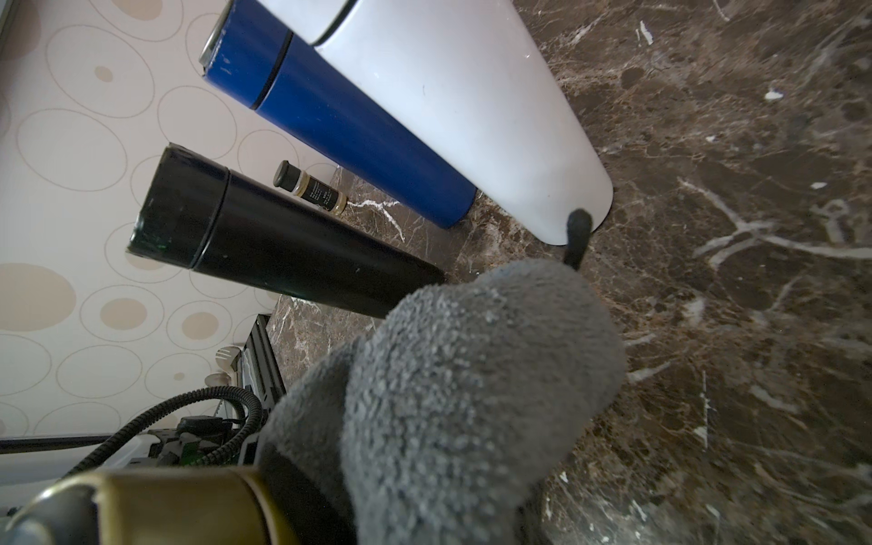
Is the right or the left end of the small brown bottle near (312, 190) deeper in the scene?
right
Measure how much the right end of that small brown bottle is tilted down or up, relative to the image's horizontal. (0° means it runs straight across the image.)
28° down
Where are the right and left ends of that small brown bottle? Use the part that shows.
(345, 208) and (276, 171)
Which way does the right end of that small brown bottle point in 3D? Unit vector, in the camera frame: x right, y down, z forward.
(0.70, 0.32, 0.64)
